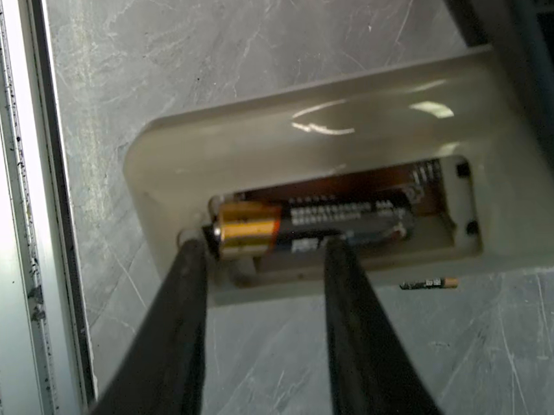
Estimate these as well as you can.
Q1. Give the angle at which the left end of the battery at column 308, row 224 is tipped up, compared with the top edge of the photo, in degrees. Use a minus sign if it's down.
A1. -5

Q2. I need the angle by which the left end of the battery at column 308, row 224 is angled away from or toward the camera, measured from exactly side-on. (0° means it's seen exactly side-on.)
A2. 0°

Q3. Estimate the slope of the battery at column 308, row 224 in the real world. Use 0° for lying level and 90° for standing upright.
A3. 15°

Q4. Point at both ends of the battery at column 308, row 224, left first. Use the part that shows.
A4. column 204, row 233 and column 413, row 216

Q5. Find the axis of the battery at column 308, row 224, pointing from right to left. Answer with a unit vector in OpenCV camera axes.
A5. [-1.00, 0.07, 0.06]

